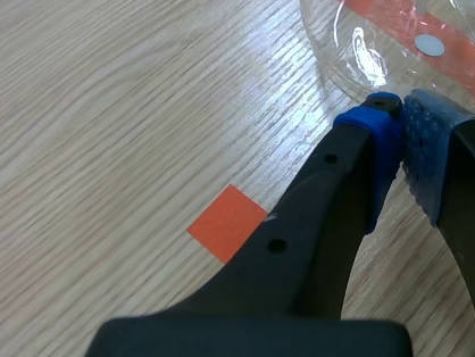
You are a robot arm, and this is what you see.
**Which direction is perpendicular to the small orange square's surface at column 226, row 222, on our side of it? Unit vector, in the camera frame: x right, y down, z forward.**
(-0.28, -0.33, -0.90)

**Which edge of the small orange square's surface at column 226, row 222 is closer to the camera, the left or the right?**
The right edge

